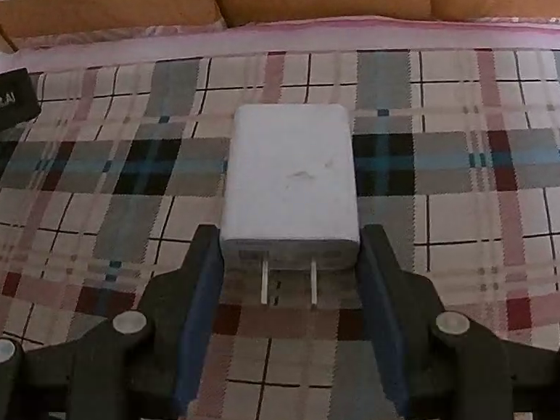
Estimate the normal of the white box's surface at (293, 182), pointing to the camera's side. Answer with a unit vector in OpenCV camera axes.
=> x=-0.04, y=-0.60, z=-0.80
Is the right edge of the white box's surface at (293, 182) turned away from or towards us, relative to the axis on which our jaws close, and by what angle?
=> 2 degrees towards.
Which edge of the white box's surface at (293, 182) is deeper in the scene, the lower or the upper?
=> Upper.
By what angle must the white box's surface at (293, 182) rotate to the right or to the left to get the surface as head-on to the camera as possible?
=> Turn it 2 degrees right.
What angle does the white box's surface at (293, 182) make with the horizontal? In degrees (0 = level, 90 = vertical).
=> 11 degrees.
